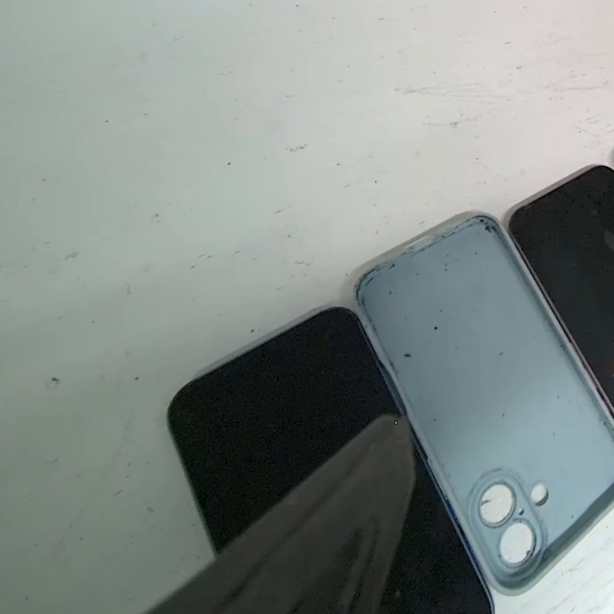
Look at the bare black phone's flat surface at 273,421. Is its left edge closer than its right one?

nope

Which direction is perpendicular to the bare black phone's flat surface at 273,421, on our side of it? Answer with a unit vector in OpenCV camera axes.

(-0.22, -0.19, -0.95)

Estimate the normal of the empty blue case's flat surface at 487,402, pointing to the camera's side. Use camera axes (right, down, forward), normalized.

(-0.23, -0.20, -0.95)

